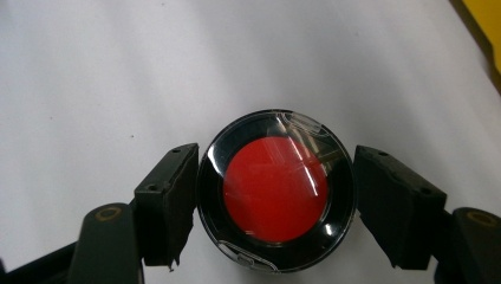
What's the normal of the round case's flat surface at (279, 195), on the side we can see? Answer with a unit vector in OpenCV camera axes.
[0.02, -0.09, -1.00]
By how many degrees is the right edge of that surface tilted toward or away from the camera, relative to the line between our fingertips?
0 degrees
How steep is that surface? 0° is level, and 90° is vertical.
5 degrees
